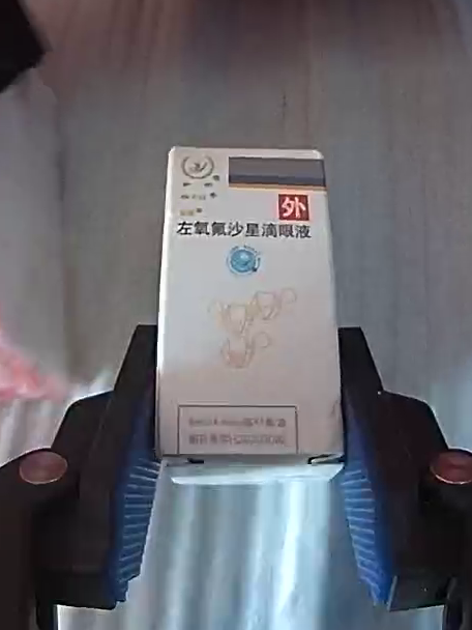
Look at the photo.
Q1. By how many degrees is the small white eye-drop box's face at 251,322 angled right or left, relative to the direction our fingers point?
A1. 1 degree right

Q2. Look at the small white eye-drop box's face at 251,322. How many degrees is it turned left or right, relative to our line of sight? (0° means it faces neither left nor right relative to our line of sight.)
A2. 1 degree right

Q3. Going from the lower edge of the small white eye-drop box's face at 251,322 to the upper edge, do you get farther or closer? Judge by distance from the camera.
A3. farther

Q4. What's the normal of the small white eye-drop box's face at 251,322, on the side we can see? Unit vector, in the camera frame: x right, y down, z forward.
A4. x=0.00, y=-0.30, z=-0.95

